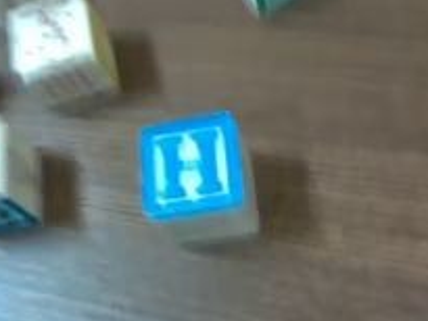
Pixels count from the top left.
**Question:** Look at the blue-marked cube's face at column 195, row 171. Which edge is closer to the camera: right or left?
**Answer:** The right edge.

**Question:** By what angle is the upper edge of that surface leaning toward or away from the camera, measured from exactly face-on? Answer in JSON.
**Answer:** {"direction": "away", "degrees": 21}

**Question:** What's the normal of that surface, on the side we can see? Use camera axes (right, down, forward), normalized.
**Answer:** (-0.23, -0.36, -0.90)

